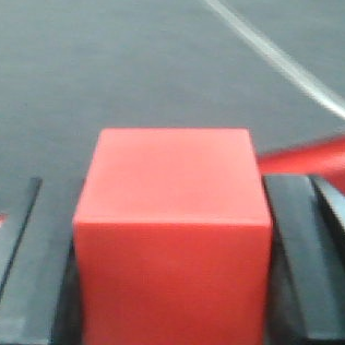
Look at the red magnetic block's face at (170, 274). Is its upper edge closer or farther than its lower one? closer
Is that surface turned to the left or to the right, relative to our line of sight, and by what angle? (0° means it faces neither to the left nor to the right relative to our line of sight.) left by 4 degrees
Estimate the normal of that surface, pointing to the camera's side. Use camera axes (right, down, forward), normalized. x=-0.04, y=0.53, z=-0.85
